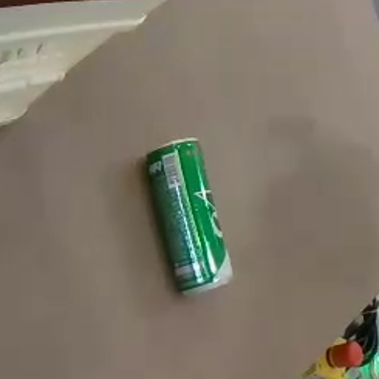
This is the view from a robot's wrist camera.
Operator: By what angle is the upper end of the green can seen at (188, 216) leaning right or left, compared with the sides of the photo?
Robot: left by 15 deg
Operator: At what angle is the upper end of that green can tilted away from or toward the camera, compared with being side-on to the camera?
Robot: away from the camera by 3 deg
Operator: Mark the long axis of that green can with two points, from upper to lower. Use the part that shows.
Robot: (169, 142) and (209, 289)
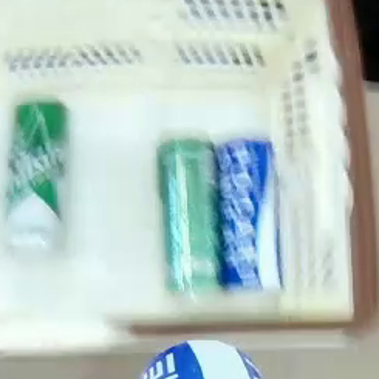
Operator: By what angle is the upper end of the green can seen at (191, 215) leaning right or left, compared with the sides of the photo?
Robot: left by 3 deg
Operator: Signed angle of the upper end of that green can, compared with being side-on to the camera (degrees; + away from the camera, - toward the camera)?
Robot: 14
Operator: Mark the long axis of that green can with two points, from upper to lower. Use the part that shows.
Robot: (187, 138) and (195, 291)
